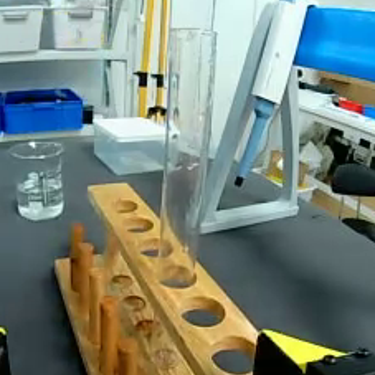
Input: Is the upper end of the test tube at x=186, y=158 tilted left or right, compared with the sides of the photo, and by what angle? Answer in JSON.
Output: {"direction": "right", "degrees": 3}
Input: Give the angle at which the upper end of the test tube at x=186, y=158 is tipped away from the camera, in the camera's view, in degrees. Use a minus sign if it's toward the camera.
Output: -22
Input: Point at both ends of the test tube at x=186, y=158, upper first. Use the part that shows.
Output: x=191, y=29 and x=177, y=287
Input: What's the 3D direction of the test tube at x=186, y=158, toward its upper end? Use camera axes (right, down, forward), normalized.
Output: (0.06, -0.91, -0.41)
